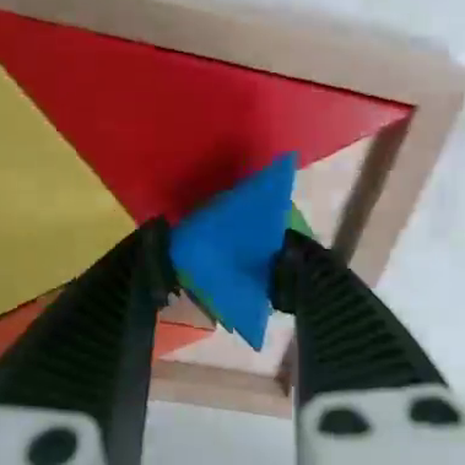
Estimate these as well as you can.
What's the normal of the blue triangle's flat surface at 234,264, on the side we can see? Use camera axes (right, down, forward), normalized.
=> x=-0.03, y=0.36, z=-0.93
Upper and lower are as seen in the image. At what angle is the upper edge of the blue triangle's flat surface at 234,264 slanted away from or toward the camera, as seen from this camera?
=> 24 degrees toward
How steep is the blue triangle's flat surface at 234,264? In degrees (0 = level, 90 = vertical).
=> 16 degrees
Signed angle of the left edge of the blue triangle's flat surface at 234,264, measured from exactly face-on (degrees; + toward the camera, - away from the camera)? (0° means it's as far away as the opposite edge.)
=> -2
